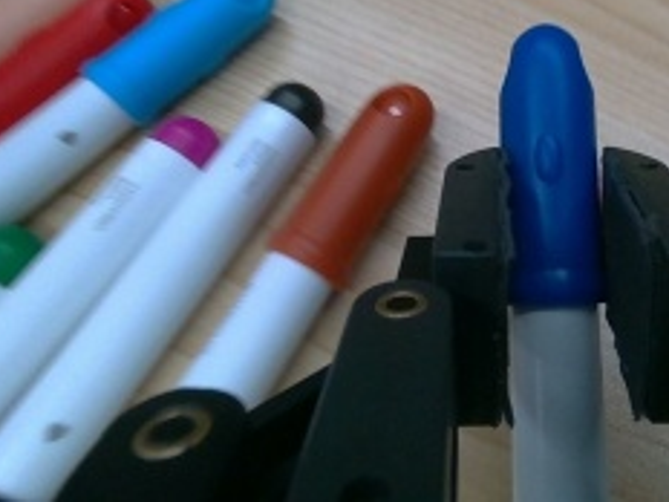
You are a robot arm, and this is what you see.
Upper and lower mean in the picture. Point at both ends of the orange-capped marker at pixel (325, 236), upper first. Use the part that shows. (418, 88) and (219, 405)
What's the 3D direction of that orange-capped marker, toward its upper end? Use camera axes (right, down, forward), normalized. x=0.50, y=-0.85, z=0.17
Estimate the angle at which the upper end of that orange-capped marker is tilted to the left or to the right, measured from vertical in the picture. 32° to the right.
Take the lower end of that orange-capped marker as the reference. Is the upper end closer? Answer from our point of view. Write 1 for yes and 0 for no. 0
